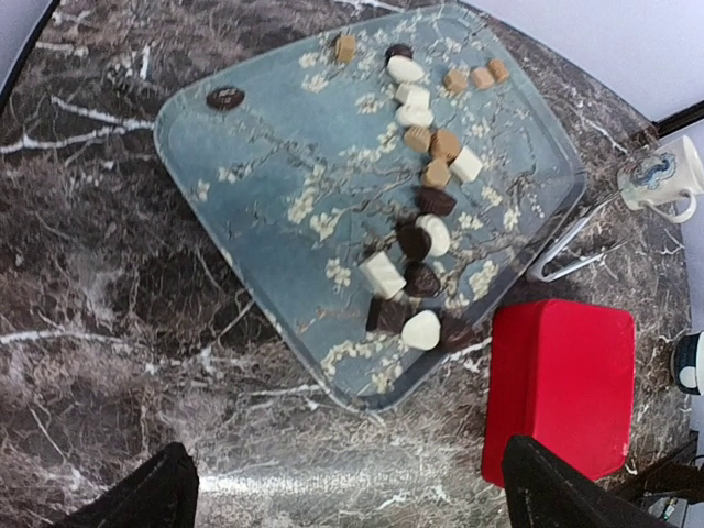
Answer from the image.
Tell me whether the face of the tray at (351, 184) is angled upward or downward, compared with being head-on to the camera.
upward
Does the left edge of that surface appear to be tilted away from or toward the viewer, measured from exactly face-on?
toward the viewer
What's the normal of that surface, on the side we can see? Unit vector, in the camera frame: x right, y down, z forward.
[0.35, -0.18, -0.92]
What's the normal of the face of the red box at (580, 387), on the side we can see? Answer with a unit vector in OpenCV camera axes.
[0.35, -0.19, -0.92]
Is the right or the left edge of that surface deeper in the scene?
the right edge
